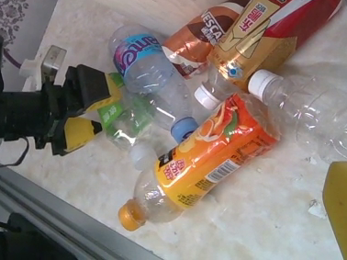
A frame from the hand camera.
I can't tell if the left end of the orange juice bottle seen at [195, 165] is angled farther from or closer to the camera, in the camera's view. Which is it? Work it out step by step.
Ends: left [122, 224]; right [265, 109]
Axis, right to left (right, down, forward): x=-0.68, y=0.59, z=0.44
Result: Farther.
